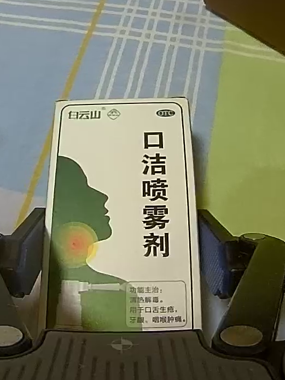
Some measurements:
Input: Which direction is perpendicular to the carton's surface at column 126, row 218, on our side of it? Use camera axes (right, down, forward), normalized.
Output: (-0.02, -0.34, -0.94)
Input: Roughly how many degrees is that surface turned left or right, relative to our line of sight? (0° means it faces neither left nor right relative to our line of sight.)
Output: 3° left
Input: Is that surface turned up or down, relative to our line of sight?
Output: up
